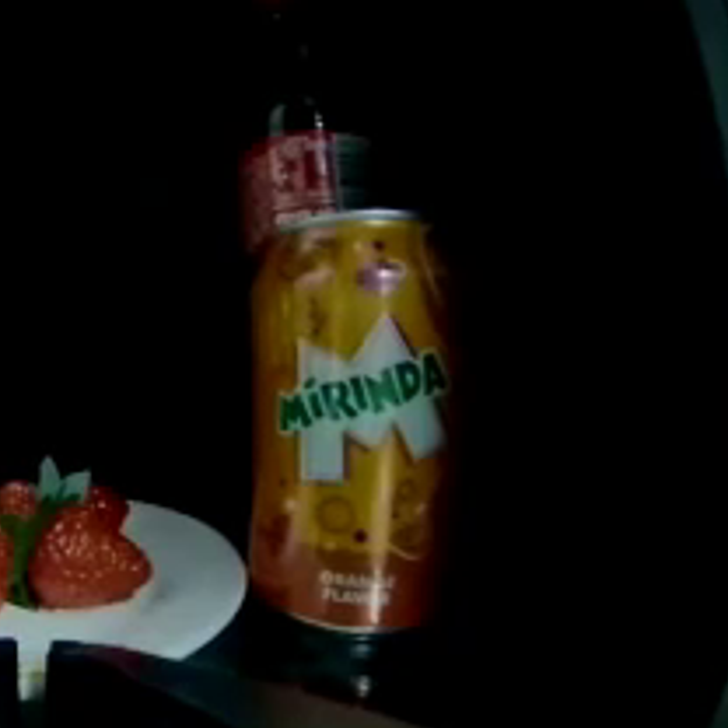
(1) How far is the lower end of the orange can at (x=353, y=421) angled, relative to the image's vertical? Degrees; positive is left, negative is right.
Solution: 3
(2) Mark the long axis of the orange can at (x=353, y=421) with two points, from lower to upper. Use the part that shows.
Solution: (x=331, y=629) and (x=354, y=211)
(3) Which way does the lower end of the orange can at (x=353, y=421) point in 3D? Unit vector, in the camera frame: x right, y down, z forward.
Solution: x=-0.03, y=1.00, z=0.02
